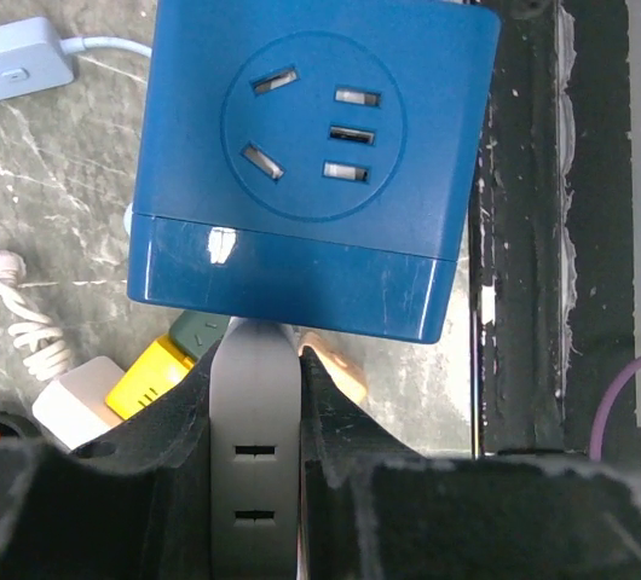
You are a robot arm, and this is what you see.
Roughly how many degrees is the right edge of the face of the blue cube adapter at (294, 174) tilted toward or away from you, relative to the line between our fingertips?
away by 2 degrees

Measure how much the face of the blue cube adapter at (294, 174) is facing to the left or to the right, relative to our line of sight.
right by 2 degrees

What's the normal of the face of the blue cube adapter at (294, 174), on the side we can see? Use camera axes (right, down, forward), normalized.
(0.09, 0.12, -0.99)

